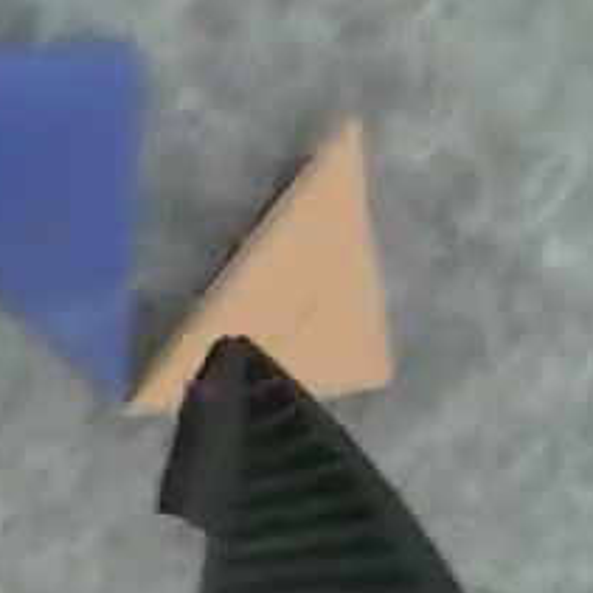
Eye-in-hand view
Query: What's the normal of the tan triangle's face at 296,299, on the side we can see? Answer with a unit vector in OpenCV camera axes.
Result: (0.39, 0.13, -0.91)
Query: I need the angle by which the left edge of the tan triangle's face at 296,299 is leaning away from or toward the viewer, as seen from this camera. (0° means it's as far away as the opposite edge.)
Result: Toward the viewer by 23°
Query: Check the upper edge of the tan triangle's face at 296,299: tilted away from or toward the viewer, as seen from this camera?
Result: Toward the viewer
